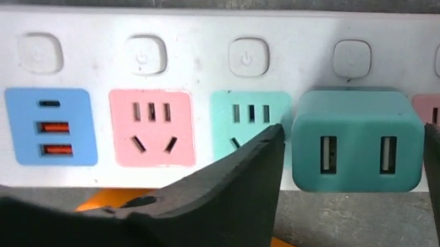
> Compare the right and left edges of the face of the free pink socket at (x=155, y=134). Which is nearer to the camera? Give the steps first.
Normal (right, down, forward): x=-0.32, y=0.29, z=-0.90
Result: The right edge
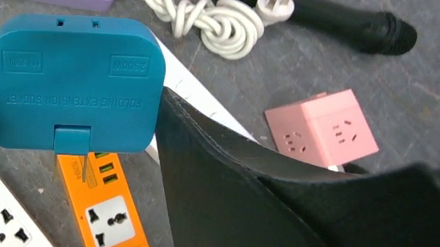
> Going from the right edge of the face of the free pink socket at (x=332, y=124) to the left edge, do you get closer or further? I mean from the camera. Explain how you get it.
Normal (right, down, forward): x=0.50, y=-0.11, z=-0.86
Result: Closer
